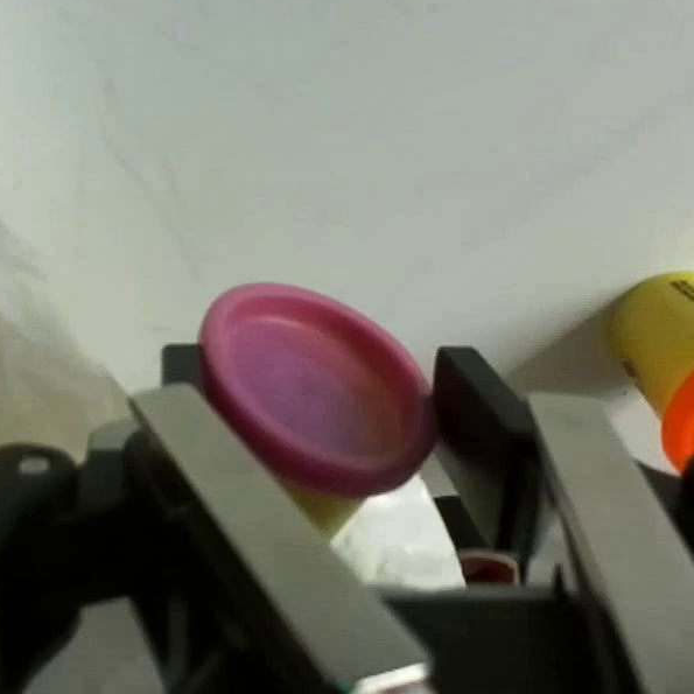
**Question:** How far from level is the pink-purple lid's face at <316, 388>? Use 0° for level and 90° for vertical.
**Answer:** 82 degrees

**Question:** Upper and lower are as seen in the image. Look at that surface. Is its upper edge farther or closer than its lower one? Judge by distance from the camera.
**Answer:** Farther

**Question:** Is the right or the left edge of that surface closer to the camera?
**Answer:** The left edge

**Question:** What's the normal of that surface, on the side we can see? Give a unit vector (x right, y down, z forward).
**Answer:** x=0.45, y=-0.71, z=-0.54

